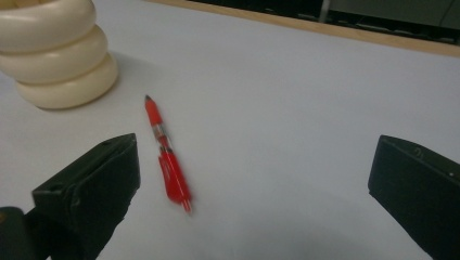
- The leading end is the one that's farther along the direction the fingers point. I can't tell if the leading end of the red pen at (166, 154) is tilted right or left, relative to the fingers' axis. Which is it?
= Left
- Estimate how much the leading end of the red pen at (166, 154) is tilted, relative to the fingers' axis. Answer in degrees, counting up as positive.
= 28
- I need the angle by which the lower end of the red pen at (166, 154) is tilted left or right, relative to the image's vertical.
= 17° right
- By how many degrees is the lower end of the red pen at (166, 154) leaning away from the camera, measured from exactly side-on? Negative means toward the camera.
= -44
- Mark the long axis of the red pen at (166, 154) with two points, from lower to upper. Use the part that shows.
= (185, 213) and (148, 95)
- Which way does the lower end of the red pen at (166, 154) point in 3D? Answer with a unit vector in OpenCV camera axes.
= (0.39, 0.66, -0.64)
